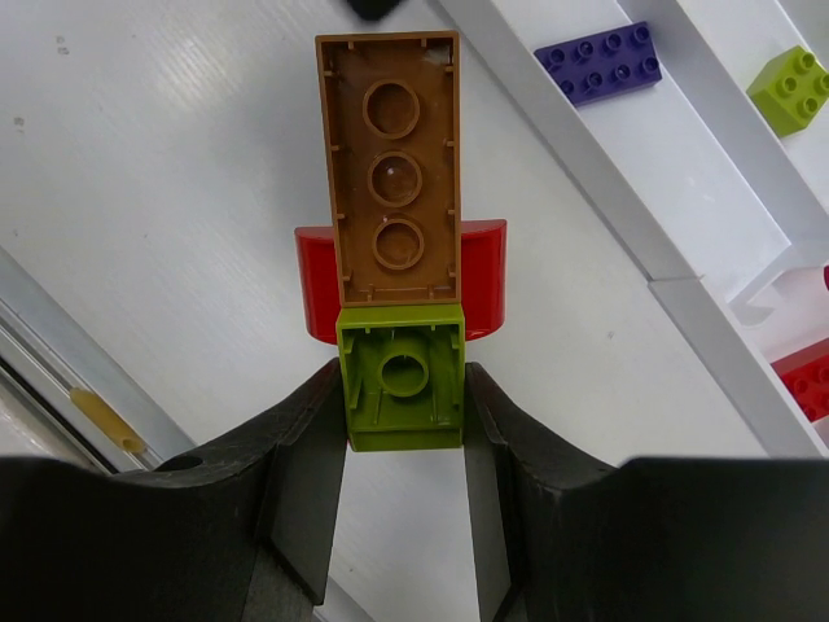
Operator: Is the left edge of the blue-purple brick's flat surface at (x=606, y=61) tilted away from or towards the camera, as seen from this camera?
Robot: towards
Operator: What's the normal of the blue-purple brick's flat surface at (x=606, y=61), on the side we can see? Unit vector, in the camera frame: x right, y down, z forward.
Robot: (0.11, -0.01, -0.99)
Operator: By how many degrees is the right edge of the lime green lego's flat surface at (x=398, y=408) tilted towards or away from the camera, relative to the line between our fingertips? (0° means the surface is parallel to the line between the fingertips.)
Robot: away by 1°
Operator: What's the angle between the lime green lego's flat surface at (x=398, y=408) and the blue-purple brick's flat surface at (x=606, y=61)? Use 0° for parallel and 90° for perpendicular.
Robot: 20°
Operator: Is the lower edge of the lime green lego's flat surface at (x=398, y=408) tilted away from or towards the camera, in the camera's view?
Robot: away
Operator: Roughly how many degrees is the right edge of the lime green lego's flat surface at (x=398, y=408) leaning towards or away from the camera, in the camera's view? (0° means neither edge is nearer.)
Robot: towards by 3°
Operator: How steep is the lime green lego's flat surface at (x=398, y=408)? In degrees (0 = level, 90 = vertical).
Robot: 17°
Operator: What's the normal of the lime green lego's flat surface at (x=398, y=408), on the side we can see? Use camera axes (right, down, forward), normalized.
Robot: (-0.02, 0.31, -0.95)
